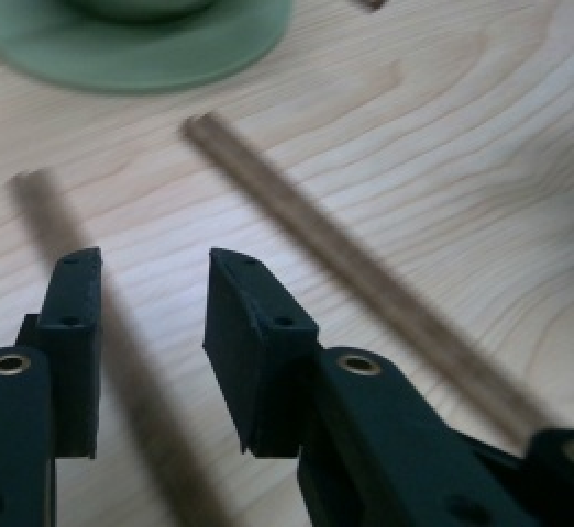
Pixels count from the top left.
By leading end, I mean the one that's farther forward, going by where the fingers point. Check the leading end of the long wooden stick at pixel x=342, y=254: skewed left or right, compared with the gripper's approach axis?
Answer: left
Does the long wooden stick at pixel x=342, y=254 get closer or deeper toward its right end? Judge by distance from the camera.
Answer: closer
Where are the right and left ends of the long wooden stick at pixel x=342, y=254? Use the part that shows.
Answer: x=538, y=436 and x=192, y=115
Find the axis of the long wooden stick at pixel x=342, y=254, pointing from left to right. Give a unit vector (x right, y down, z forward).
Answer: [0.66, 0.71, -0.25]
